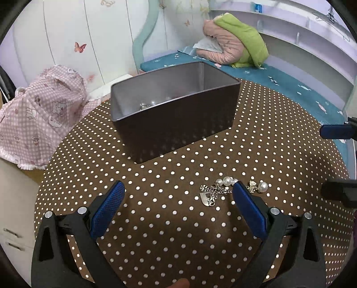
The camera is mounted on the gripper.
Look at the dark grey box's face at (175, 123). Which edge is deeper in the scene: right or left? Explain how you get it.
Normal (right, down, forward): [0.40, 0.69, -0.61]
Result: The right edge.

